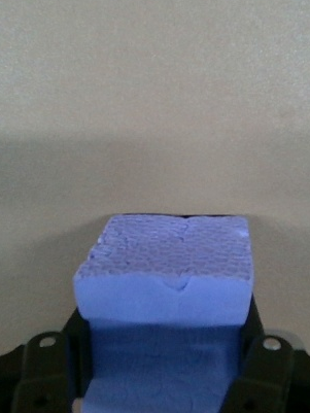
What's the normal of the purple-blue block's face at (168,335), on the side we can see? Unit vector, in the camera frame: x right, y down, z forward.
[-0.15, 0.32, -0.93]
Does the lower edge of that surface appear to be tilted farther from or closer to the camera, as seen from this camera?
Farther from the camera.
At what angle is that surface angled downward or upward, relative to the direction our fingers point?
9° downward.
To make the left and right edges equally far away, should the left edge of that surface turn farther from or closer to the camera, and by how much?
Turn it 8° closer to the camera.
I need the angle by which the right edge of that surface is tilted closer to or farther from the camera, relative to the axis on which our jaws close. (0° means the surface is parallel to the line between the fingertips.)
3° closer to the camera.
